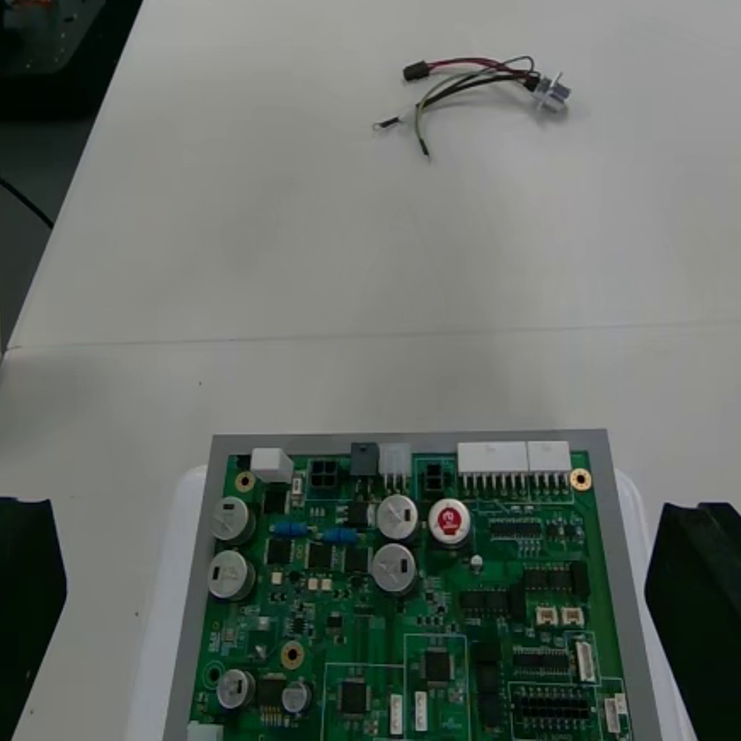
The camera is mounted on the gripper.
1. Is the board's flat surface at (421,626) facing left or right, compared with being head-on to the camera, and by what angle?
left by 5°
